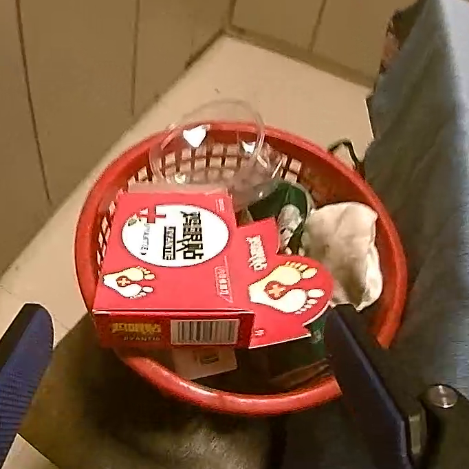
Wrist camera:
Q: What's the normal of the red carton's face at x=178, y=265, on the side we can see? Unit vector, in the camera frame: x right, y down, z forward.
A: (0.08, -0.81, -0.58)
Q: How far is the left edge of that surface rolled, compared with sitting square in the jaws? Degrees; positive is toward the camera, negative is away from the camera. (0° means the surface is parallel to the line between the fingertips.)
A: 1
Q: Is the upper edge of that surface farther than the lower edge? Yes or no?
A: Yes
